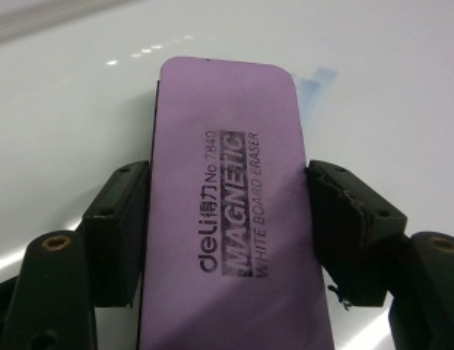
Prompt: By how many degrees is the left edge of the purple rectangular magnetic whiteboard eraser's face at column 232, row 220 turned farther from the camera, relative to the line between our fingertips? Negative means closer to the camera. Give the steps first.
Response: Normal (right, down, forward): [0.20, -0.42, -0.89]
Line between the fingertips: [1.00, 0.00, 0.09]
Result: -7

